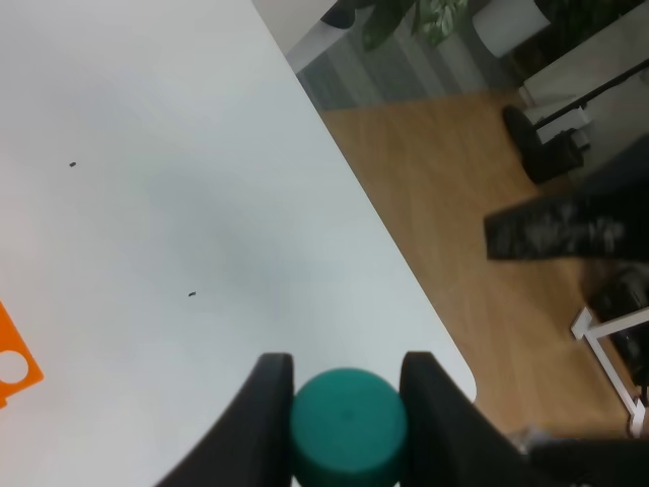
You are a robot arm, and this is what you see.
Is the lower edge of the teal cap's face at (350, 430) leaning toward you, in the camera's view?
yes
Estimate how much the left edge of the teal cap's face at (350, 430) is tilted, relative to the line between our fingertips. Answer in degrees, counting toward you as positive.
1
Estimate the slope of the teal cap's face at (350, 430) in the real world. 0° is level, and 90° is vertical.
47°
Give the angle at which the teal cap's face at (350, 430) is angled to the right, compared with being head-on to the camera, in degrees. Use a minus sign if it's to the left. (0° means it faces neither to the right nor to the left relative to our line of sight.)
2
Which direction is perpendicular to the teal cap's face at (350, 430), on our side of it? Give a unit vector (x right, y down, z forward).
[0.01, -0.80, -0.60]
